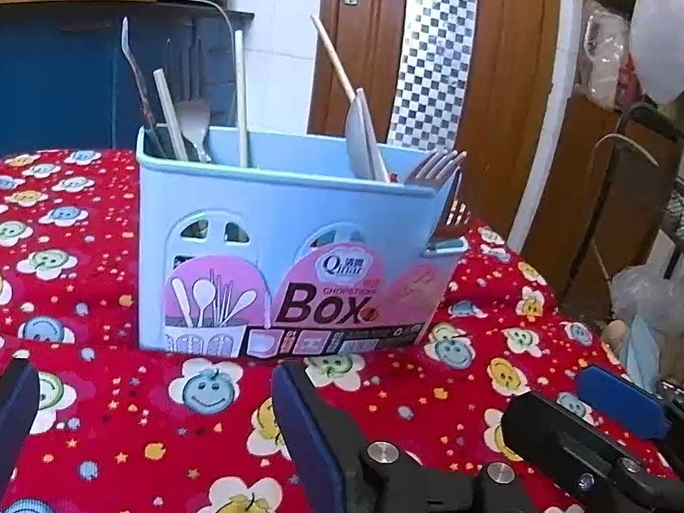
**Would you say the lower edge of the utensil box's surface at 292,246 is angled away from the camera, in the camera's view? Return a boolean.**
true

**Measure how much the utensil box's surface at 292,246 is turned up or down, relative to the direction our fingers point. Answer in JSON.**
{"direction": "down", "degrees": 17}

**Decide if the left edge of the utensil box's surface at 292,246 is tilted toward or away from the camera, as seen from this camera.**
toward

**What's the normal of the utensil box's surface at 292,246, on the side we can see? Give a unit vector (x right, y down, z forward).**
[0.34, 0.54, -0.77]

